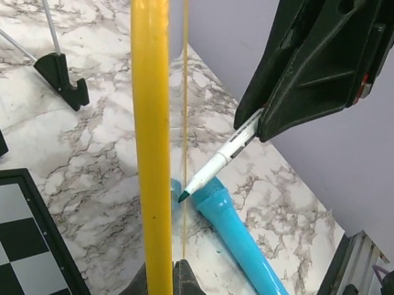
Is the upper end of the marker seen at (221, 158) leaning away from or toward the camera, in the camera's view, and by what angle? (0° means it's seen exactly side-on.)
Away by 31°
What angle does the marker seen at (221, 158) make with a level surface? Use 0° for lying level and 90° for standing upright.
32°
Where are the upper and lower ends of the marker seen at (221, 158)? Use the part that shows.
(267, 112) and (179, 201)
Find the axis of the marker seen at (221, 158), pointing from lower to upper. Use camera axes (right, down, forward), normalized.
[0.64, -0.61, 0.47]
